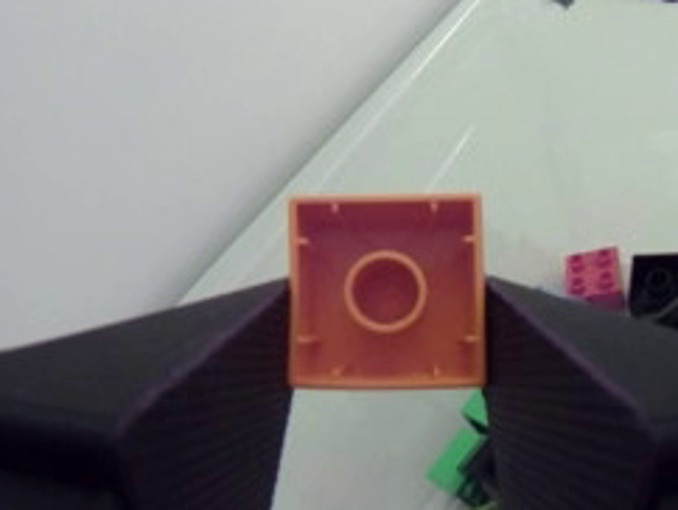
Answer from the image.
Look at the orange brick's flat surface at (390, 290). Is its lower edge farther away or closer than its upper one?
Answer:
Closer
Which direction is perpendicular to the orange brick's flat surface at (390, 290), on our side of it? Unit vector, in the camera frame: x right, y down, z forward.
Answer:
(-0.04, -0.20, -0.98)
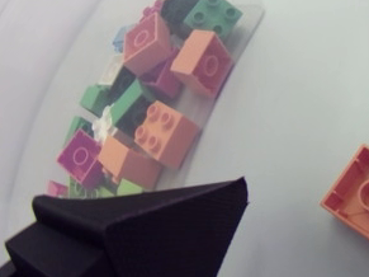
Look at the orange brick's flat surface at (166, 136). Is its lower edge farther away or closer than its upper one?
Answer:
Farther away
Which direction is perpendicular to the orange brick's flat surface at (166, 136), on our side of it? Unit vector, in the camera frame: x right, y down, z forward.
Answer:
(0.73, 0.23, -0.64)
